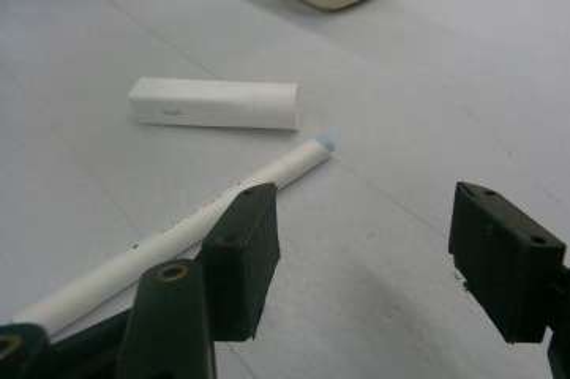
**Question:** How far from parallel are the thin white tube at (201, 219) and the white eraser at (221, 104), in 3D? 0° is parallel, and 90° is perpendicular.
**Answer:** 46 degrees

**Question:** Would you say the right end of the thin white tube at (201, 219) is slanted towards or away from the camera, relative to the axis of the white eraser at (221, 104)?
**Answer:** away

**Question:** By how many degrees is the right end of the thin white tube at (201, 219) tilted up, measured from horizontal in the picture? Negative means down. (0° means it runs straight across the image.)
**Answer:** 33

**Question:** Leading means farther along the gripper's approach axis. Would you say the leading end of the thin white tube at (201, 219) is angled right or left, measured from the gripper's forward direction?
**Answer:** right

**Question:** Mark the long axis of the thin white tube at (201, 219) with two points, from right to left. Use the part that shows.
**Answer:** (328, 138) and (23, 333)

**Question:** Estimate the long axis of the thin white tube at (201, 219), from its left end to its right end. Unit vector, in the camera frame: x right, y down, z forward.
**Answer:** x=0.79, y=-0.54, z=0.28

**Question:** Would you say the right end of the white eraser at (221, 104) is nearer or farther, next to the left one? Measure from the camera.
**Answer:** nearer

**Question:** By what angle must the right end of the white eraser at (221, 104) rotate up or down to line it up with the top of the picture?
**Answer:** turn it up by 2 degrees

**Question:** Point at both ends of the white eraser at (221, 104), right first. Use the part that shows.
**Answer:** (301, 106) and (129, 101)

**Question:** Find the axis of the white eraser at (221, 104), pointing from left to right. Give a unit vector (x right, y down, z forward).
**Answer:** x=0.98, y=0.05, z=-0.19

